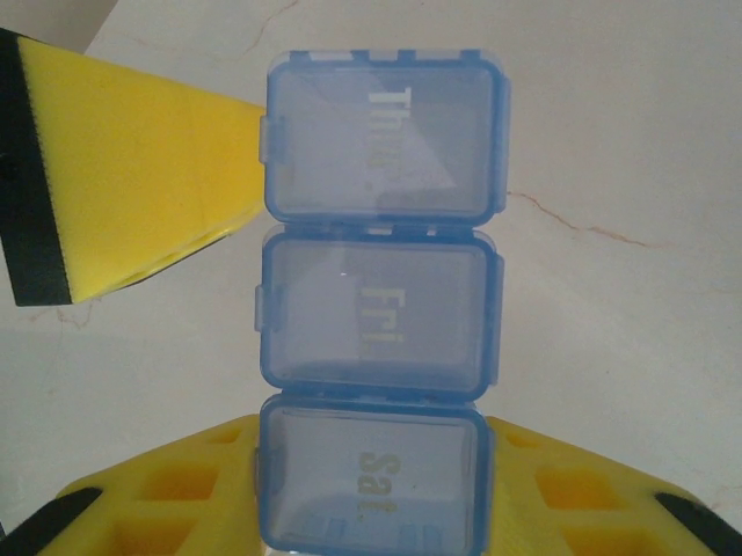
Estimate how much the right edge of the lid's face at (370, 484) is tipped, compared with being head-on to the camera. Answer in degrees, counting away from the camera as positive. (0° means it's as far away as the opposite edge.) -7
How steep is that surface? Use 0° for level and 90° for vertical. 22°
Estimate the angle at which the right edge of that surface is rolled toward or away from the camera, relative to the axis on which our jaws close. toward by 6°
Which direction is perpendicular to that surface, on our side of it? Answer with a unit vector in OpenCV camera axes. x=-0.11, y=0.04, z=-0.99
